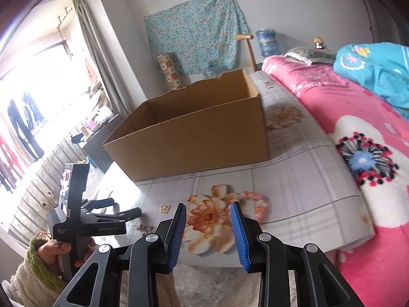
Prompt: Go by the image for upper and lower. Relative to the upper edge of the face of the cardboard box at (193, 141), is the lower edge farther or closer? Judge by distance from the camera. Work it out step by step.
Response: Normal (right, down, forward): [-0.12, 0.67, -0.74]
Result: farther

